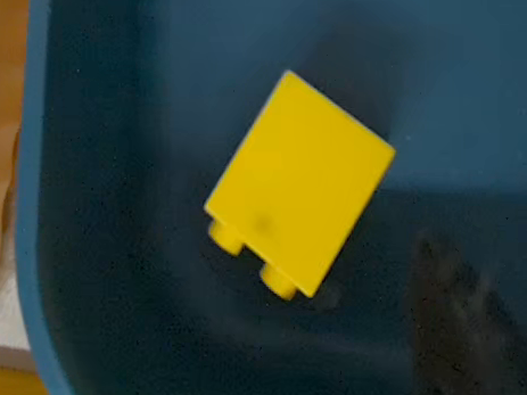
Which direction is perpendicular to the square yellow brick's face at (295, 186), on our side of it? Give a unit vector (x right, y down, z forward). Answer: [-0.12, 0.09, -0.99]
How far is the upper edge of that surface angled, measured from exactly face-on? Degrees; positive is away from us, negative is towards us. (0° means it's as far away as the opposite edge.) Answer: -5
